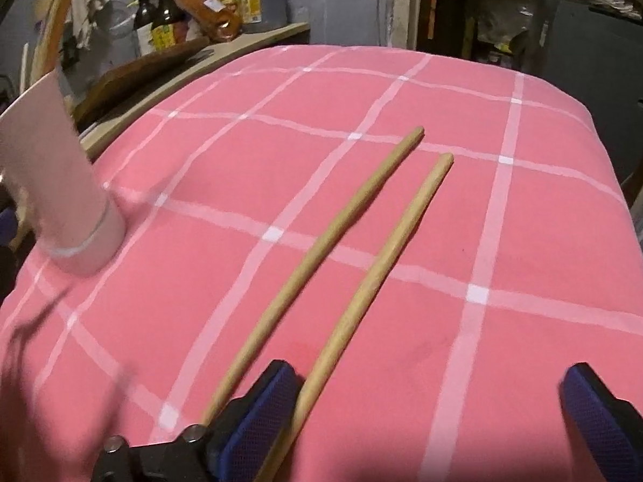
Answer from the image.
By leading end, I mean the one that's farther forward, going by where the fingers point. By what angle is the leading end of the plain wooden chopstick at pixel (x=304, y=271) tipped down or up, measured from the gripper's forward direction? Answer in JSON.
{"direction": "up", "degrees": 37}
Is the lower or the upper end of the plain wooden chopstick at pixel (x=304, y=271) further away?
the upper end
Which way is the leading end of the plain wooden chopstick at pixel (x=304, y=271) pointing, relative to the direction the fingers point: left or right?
right
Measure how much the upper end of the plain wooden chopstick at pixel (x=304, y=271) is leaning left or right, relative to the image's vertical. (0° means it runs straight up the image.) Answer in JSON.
{"direction": "right", "degrees": 37}
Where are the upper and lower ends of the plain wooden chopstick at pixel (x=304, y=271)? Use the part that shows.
(x=423, y=129) and (x=204, y=425)
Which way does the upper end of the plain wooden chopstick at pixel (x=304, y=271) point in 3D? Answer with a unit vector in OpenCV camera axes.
(0.55, -0.68, 0.49)
